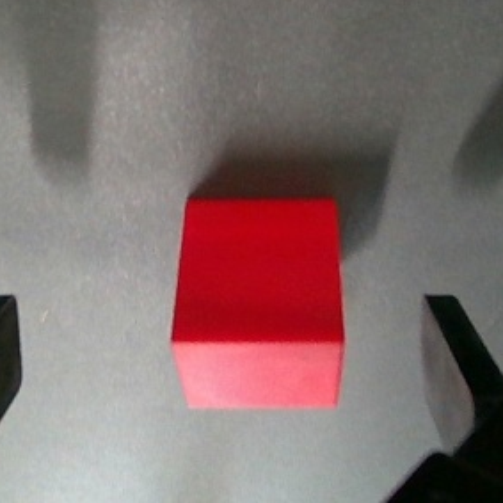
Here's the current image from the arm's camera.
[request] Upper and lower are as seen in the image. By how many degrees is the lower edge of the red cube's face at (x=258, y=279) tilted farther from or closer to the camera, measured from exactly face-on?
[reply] 34 degrees closer
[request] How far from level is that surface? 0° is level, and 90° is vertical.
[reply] 89 degrees
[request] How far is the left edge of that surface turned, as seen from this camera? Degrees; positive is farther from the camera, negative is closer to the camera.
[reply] 2
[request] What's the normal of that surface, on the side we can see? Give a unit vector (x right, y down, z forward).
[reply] x=-0.03, y=-0.58, z=-0.81
